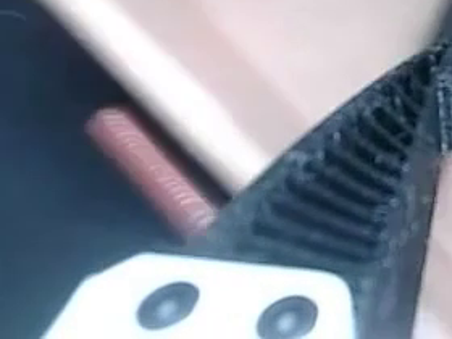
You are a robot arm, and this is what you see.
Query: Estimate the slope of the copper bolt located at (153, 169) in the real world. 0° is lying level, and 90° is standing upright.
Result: 10 deg
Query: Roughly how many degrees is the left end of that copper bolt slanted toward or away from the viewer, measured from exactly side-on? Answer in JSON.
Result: {"direction": "away", "degrees": 23}
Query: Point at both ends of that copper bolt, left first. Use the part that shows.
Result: (95, 113) and (209, 224)
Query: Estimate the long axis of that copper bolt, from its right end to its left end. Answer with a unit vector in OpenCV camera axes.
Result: (-0.68, -0.66, 0.33)
